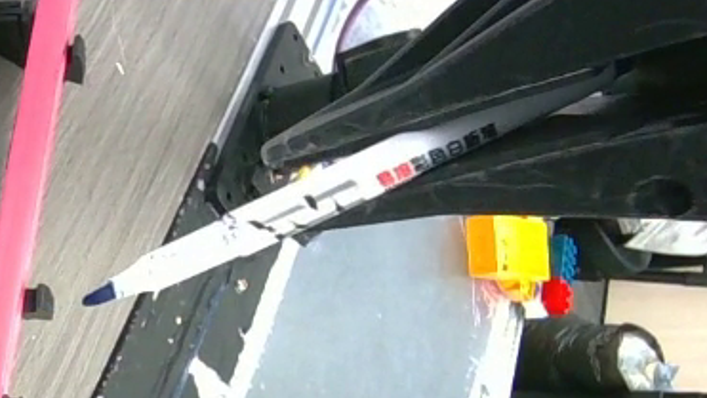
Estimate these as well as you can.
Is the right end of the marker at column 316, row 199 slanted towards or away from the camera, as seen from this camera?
Away from the camera.
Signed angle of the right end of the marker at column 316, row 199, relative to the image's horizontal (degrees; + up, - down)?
24
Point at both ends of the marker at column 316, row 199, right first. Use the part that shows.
column 613, row 68 and column 83, row 303
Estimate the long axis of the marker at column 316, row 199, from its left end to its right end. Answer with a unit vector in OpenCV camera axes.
x=0.81, y=-0.37, z=0.45
